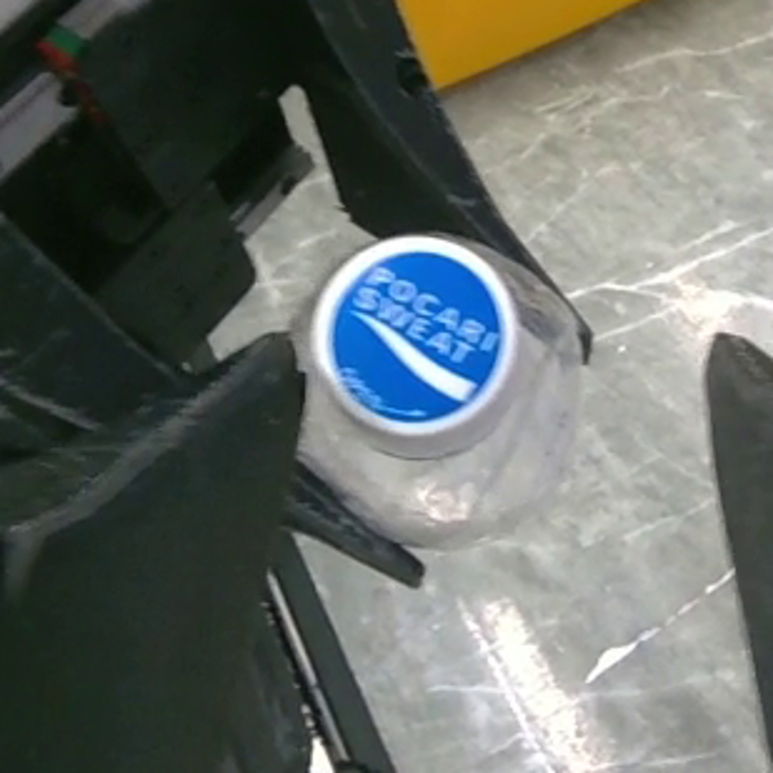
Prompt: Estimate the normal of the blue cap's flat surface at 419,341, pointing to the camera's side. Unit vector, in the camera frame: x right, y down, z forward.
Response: x=-0.12, y=-0.12, z=-0.99

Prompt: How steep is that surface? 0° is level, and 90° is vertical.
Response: 24 degrees

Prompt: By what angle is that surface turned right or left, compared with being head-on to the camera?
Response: left by 5 degrees

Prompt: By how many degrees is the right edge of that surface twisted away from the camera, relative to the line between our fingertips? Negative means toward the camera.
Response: 2

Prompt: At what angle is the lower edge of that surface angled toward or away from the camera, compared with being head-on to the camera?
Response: toward the camera by 9 degrees

